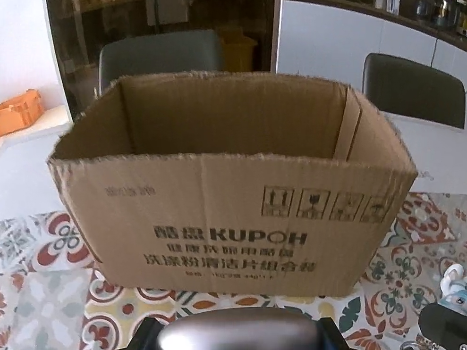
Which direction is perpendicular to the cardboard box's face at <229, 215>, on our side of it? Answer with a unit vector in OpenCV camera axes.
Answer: [-0.05, 0.62, -0.78]
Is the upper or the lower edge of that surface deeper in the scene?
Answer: Lower.
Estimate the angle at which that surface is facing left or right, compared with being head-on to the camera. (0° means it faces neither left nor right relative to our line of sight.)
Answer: 5 deg left.
